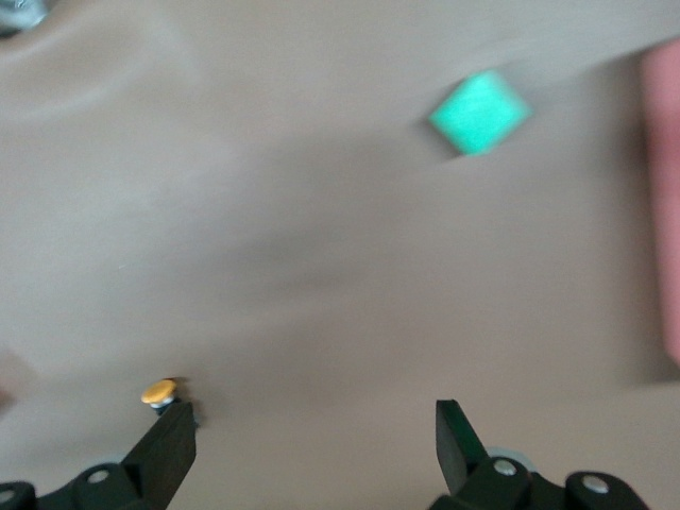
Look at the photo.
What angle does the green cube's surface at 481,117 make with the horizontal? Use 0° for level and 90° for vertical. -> 1 degree.
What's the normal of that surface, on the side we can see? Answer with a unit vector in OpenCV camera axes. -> [-0.16, 0.32, -0.93]
